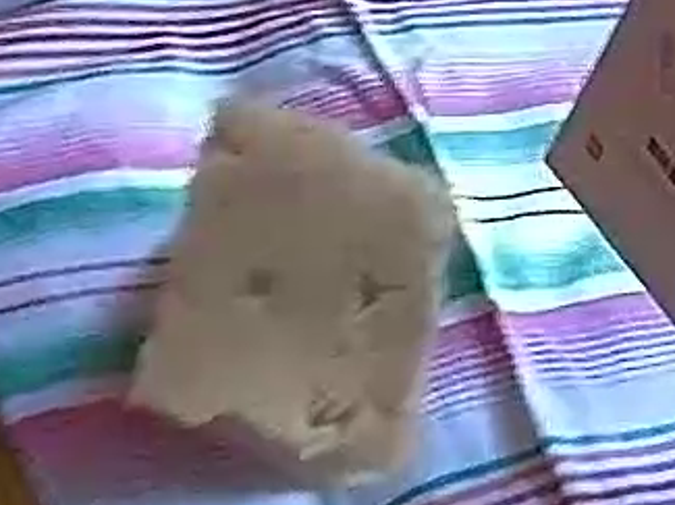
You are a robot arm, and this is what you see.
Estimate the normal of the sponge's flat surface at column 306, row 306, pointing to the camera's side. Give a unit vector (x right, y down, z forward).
x=0.21, y=-0.50, z=-0.84
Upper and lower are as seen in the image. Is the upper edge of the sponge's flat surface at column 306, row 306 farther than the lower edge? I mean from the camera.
yes
